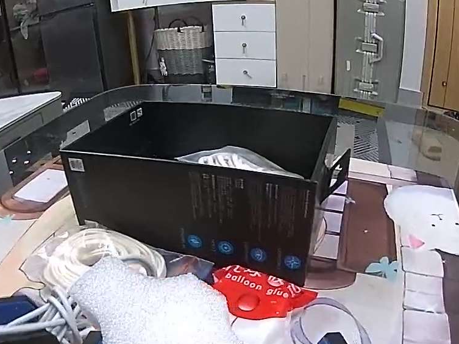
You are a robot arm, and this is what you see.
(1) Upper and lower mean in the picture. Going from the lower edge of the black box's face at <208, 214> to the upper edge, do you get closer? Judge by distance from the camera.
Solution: Yep
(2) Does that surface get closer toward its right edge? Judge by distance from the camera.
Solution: Yep
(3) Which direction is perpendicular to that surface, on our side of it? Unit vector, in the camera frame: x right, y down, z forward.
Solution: (-0.33, 0.42, -0.84)
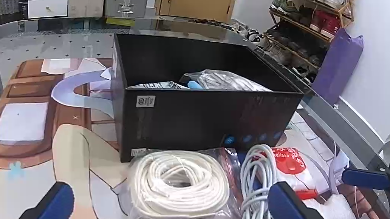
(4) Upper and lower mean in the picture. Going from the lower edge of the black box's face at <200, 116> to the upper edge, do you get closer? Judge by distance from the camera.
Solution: Yep
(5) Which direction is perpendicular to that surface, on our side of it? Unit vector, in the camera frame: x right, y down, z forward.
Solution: (0.36, 0.59, -0.73)
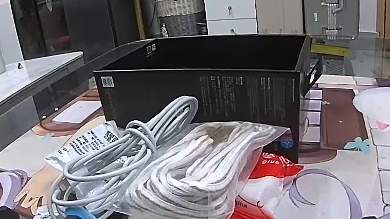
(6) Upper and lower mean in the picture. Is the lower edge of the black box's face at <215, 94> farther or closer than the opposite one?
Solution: Farther
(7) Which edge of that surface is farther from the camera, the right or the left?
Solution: Left
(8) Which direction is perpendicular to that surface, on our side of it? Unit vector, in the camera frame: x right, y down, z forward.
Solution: (-0.38, 0.42, -0.83)
